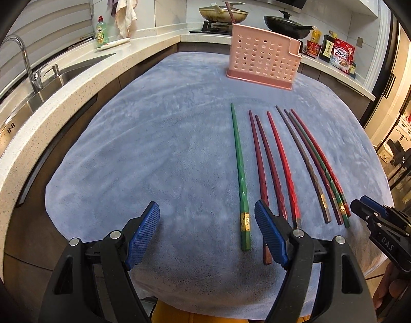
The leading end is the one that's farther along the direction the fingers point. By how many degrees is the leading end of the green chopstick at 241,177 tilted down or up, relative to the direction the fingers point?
up by 36 degrees

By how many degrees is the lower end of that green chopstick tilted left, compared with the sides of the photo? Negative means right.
-6

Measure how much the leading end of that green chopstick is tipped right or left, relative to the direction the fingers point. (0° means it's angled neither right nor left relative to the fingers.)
right by 3 degrees

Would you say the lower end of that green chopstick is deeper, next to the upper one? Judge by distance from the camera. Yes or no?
no

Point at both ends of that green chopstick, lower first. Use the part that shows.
246,251 and 231,103

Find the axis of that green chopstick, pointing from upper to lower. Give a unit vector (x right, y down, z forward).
(-0.04, 0.79, -0.61)

